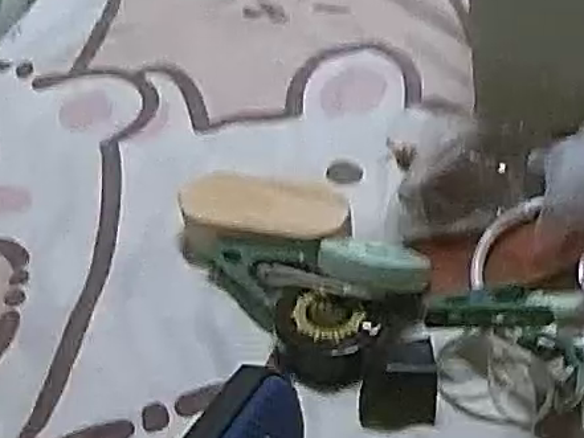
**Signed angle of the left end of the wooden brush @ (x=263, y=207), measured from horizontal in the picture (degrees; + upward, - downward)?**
6

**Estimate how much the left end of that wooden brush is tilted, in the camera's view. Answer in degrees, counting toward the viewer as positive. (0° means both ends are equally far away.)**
-20

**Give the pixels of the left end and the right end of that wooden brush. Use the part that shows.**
(x=178, y=198) and (x=350, y=215)

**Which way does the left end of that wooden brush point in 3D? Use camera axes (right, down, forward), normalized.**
[-0.95, -0.08, 0.30]

